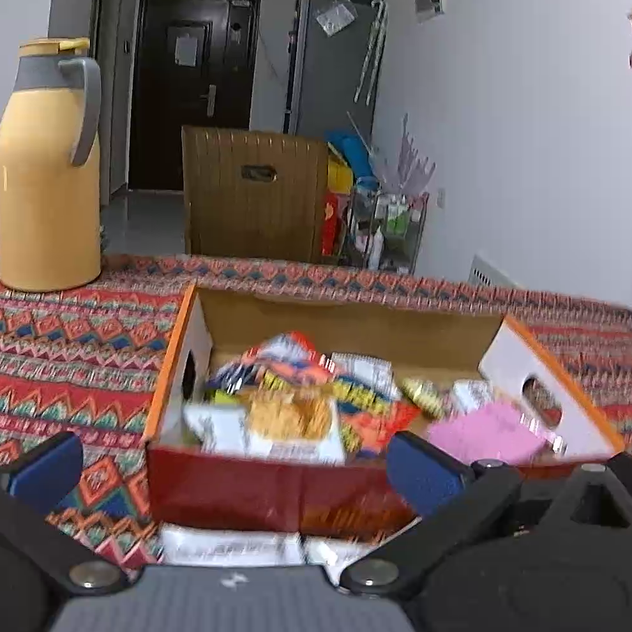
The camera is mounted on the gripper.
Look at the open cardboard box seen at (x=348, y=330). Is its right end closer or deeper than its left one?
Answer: Deeper
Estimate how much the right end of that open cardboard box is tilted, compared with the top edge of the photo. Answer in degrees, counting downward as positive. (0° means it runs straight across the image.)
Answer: 7
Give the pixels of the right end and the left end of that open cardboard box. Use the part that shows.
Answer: (x=500, y=349) and (x=196, y=310)
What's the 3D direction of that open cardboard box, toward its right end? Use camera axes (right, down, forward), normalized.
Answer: [0.98, 0.13, 0.18]
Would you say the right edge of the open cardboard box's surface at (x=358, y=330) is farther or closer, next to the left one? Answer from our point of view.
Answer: Farther
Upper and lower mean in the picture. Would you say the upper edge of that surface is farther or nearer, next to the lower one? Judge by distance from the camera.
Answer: Nearer
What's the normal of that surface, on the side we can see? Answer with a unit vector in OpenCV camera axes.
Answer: [0.11, 0.42, -0.90]
